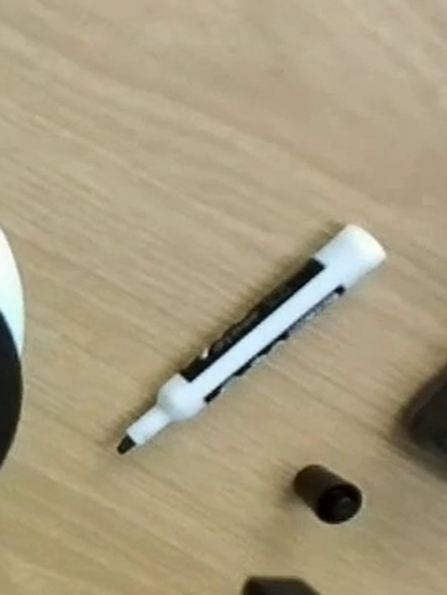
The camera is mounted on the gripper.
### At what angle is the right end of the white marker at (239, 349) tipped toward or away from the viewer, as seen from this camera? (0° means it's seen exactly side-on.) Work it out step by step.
Ends: right (372, 237); left (118, 450)
Axis, left to right (right, down, forward): [0.73, -0.68, 0.06]
Result: 2 degrees away

